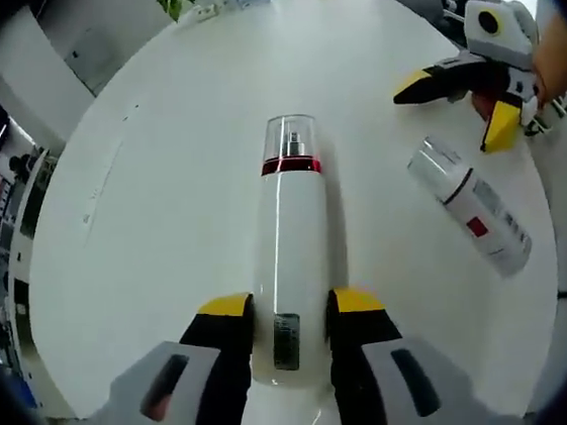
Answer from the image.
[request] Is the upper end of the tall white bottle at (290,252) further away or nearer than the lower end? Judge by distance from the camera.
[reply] Further away.
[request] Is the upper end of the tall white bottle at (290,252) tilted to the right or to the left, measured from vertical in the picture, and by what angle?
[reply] 0°.
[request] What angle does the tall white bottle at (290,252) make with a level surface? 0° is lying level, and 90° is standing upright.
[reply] 1°.
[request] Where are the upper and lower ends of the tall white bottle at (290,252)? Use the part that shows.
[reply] (289,115) and (290,386)
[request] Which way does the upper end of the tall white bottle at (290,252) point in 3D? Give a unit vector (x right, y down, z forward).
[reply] [0.01, -0.93, 0.37]
